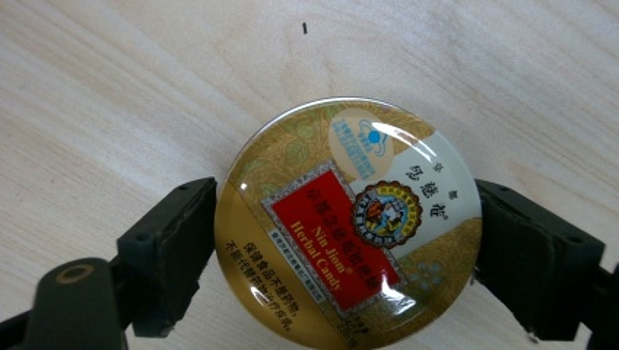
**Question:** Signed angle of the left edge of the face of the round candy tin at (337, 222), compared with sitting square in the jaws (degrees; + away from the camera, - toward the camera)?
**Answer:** 1

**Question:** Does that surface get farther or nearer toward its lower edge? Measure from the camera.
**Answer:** Farther

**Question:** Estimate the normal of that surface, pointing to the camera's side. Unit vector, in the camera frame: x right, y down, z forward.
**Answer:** (-0.01, 0.19, -0.98)

